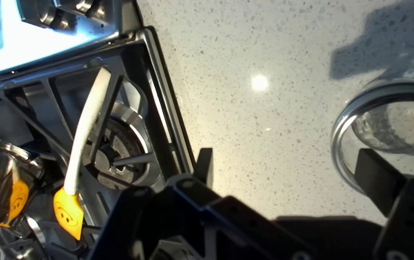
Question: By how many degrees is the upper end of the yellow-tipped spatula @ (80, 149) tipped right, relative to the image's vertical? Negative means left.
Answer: 14

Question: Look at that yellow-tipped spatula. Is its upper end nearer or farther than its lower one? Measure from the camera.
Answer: nearer

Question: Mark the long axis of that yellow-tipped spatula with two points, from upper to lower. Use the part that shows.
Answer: (101, 67) and (56, 239)

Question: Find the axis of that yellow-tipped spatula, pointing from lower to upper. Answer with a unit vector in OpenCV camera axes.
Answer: x=0.40, y=-0.77, z=-0.50

